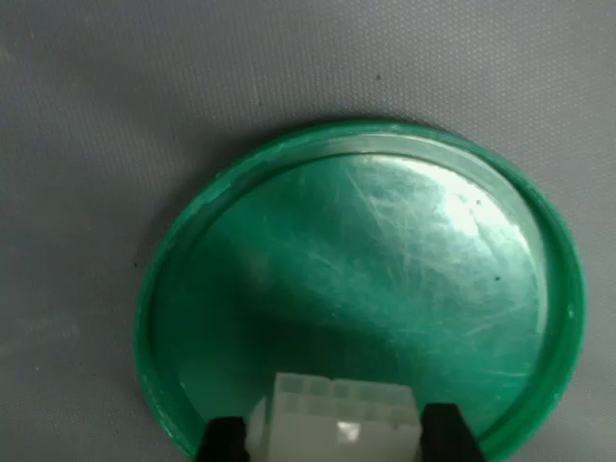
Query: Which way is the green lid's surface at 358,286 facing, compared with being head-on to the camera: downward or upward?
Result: down
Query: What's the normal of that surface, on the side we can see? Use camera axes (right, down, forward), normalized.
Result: x=0.04, y=0.36, z=-0.93
